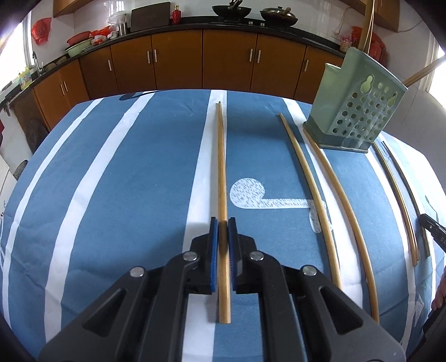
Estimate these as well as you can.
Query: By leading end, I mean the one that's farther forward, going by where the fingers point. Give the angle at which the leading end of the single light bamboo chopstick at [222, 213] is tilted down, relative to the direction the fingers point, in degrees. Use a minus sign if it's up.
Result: -37
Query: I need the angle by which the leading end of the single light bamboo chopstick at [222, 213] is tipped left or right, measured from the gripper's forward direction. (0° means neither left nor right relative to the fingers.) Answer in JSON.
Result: {"direction": "left", "degrees": 1}
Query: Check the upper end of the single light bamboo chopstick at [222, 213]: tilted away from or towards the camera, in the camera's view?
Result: away
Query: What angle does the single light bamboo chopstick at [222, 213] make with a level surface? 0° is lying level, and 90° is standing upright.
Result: 1°
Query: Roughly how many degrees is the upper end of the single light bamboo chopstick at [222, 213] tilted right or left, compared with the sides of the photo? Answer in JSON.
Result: {"direction": "left", "degrees": 1}
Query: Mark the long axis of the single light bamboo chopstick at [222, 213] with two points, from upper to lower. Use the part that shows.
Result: [220, 101] and [225, 324]
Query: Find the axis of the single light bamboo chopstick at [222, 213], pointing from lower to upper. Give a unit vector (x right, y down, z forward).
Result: x=-0.02, y=-0.78, z=0.62
